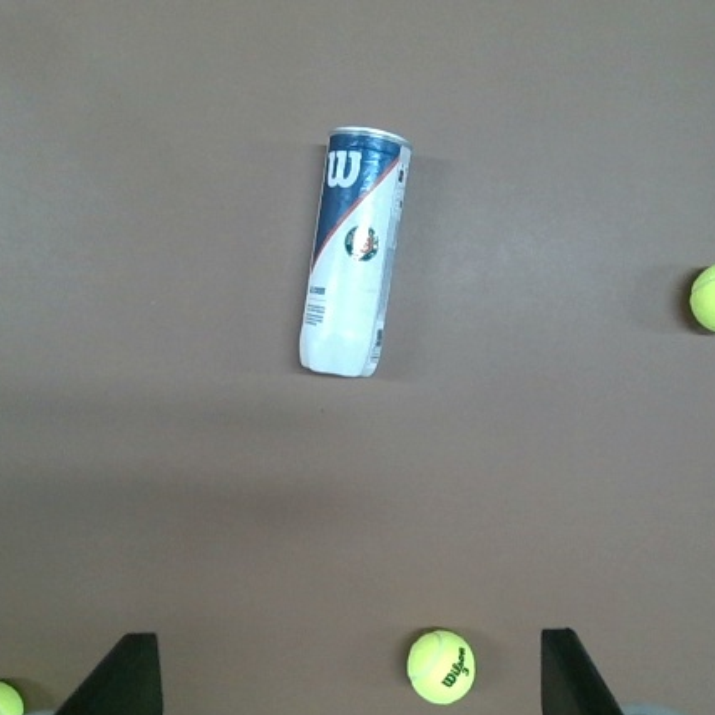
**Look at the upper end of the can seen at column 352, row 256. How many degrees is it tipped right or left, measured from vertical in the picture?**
Right by 8 degrees.

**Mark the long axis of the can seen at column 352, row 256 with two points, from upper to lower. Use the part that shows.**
column 369, row 127 and column 336, row 375

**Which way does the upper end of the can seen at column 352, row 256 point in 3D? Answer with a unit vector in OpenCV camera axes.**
x=0.14, y=-0.99, z=-0.09

